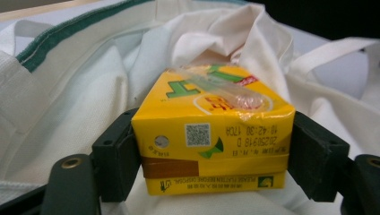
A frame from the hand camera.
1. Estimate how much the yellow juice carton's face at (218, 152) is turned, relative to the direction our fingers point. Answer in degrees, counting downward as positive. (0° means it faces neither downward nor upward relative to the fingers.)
0
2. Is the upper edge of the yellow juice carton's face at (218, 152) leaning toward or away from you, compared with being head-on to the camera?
toward
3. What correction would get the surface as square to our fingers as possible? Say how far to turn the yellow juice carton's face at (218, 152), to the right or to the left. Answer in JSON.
{"turn": "right", "degrees": 1}
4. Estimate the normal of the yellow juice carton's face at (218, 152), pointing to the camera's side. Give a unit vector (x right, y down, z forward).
[-0.02, 0.31, -0.95]
